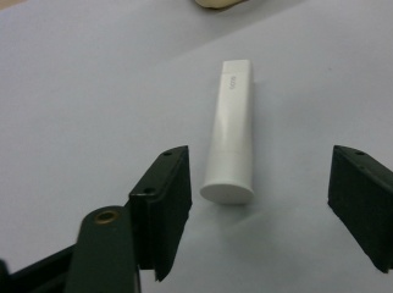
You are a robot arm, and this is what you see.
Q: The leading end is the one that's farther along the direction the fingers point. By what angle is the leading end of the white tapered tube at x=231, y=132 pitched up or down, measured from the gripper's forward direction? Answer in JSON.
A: {"direction": "up", "degrees": 41}
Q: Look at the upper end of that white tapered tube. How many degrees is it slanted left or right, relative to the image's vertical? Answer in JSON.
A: {"direction": "right", "degrees": 4}
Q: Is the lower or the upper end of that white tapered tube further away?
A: The upper end
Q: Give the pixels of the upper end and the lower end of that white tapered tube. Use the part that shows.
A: x=236, y=59 and x=227, y=203
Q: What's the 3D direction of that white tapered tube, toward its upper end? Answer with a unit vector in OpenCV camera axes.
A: [0.12, -0.85, 0.51]
